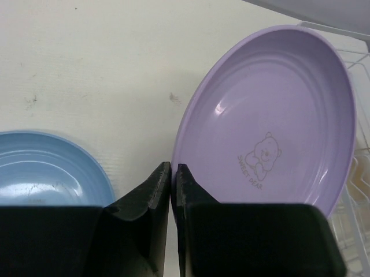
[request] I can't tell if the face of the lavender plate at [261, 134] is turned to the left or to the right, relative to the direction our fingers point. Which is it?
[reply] to the right
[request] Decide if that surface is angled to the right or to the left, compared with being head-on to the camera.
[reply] to the right
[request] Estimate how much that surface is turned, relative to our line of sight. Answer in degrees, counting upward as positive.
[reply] -11
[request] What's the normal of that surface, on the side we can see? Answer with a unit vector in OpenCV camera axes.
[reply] x=0.37, y=0.16, z=-0.92
